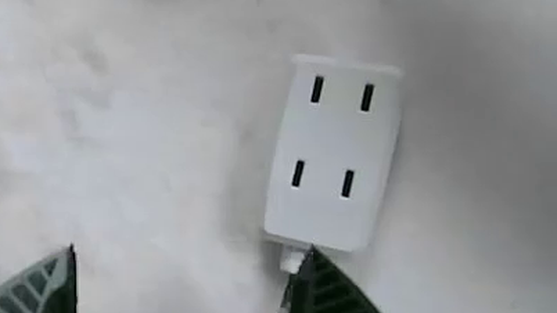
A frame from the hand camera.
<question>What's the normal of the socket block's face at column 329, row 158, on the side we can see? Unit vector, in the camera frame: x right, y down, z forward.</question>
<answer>[0.00, -0.08, -1.00]</answer>
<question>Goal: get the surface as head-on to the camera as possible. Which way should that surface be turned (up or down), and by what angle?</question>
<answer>turn it down by 4°</answer>
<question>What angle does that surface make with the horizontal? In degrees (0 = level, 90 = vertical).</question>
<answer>3°</answer>
